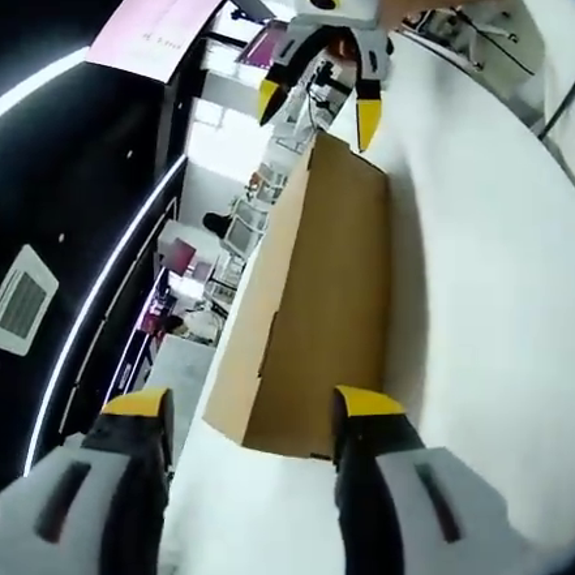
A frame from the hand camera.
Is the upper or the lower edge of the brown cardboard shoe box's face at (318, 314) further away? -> upper
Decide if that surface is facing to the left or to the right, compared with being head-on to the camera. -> right
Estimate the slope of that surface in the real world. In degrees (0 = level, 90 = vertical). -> 87°
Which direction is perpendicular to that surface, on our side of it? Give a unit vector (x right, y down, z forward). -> [0.45, -0.34, -0.82]
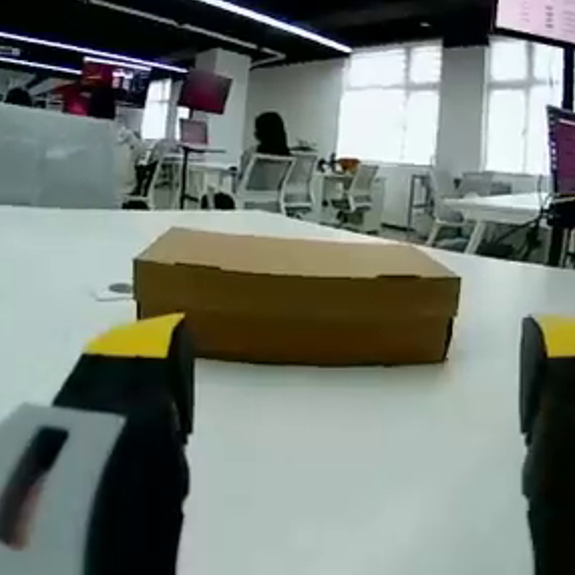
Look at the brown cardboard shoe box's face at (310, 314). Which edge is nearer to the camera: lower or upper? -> upper
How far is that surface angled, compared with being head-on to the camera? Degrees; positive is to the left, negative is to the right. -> -5
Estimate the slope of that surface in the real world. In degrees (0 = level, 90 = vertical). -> 86°
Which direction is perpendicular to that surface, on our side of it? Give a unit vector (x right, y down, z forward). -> [0.02, 0.37, -0.93]
